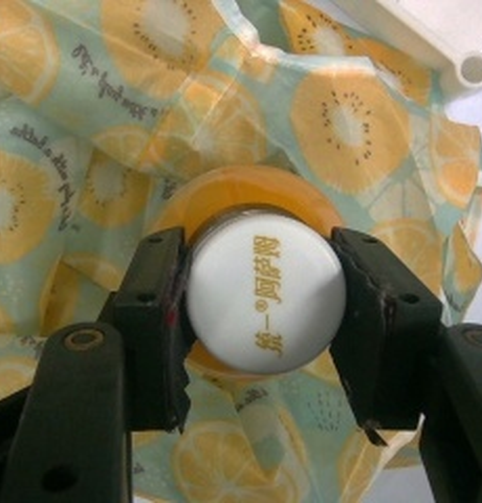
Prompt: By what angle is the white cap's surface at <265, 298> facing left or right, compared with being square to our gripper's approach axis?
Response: Left by 1°.

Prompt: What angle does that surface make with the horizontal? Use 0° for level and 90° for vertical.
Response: 0°.

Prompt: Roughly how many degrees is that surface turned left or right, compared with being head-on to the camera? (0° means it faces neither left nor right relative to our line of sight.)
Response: Right by 5°.

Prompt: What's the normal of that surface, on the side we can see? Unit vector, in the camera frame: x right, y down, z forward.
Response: [0.04, 0.04, -1.00]

